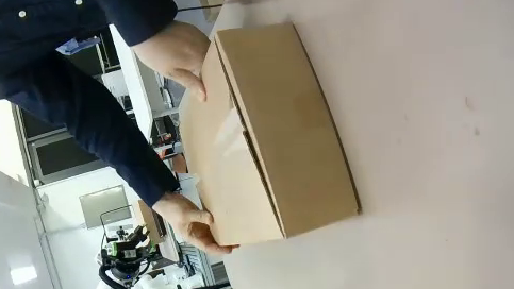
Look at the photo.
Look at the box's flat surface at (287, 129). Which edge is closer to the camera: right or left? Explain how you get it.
Normal (right, down, forward): (0.36, -0.27, -0.89)
Result: Left.
